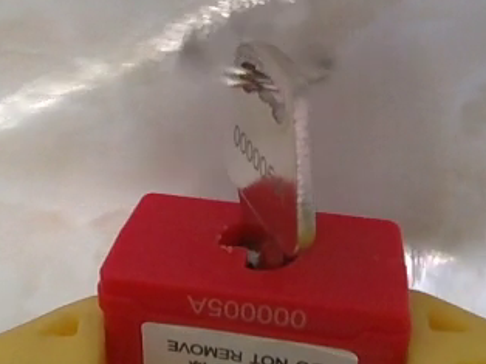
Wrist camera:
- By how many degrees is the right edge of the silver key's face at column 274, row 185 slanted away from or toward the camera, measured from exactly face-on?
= 48° toward
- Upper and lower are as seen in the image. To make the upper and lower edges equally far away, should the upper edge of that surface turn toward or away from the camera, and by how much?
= 0°
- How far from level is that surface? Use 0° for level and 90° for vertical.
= 44°
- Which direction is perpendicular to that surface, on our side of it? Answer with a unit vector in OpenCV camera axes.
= [-0.77, 0.00, -0.63]
